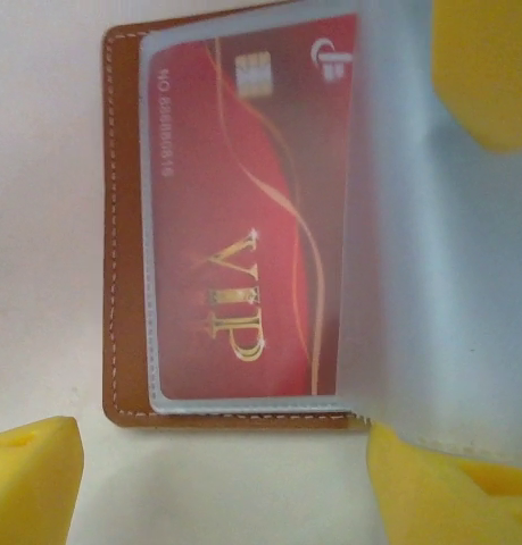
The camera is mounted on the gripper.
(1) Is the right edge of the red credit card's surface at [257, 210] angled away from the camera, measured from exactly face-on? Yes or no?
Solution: no
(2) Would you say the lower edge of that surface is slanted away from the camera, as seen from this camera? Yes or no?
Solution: no
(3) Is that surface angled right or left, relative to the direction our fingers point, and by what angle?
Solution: 16° left
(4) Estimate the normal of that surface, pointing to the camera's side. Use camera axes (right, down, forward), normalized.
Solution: x=-0.16, y=-0.08, z=-0.98
